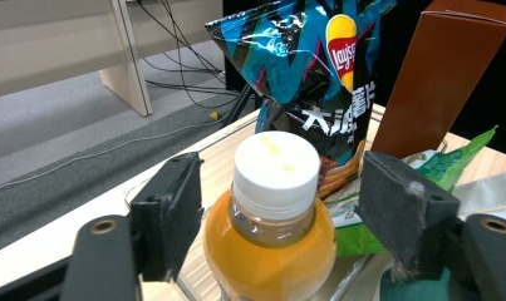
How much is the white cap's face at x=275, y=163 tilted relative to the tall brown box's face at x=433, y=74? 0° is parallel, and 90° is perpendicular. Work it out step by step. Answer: Normal (right, down, forward): x=0.01, y=-0.68, z=-0.73
Other normal: x=-0.59, y=0.58, z=-0.56
Result: 90 degrees
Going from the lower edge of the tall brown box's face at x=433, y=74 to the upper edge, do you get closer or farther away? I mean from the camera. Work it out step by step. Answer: Normal (right, down, forward): x=-0.59, y=0.58, z=-0.56
Result: closer
